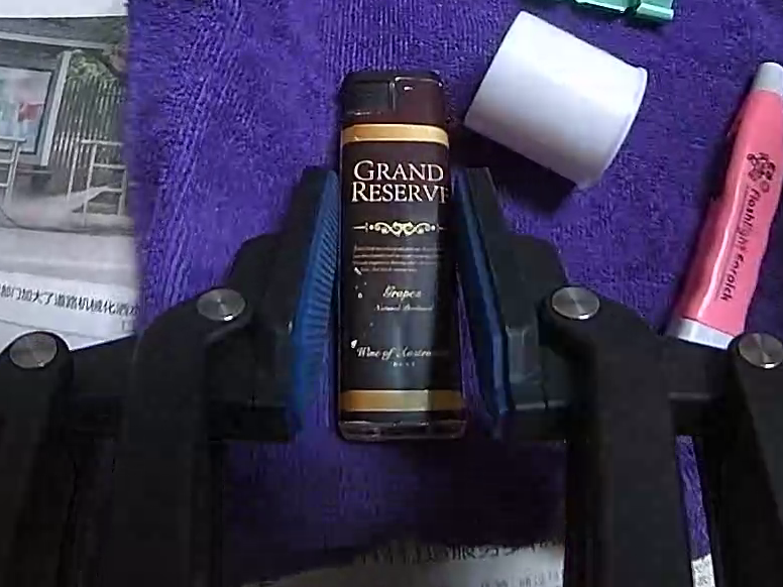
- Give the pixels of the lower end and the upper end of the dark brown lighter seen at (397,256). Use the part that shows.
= (402,439) and (393,71)
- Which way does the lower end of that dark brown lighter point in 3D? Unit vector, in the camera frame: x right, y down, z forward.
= (0.02, 0.99, -0.16)
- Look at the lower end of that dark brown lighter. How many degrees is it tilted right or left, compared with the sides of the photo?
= right by 1 deg
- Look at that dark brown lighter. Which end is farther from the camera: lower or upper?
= the upper end
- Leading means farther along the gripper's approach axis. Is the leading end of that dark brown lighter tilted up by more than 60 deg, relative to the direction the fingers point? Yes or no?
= no
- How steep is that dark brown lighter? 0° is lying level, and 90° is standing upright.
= 3 deg
